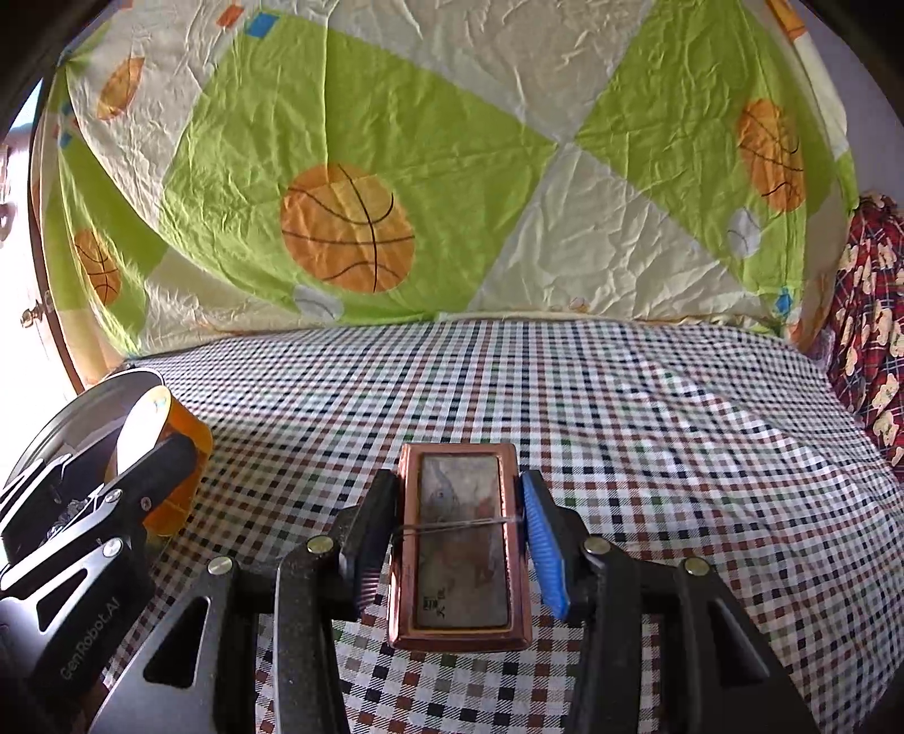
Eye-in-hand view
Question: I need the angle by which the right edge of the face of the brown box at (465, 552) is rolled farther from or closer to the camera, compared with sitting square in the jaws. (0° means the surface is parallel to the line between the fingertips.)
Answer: 0°.

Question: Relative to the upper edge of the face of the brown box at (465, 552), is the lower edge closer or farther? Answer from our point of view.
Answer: Closer.

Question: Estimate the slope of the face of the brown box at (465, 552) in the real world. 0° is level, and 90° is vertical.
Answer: 14°.

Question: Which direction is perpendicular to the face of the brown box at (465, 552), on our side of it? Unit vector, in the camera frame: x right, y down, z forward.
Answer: x=-0.01, y=-0.72, z=-0.69

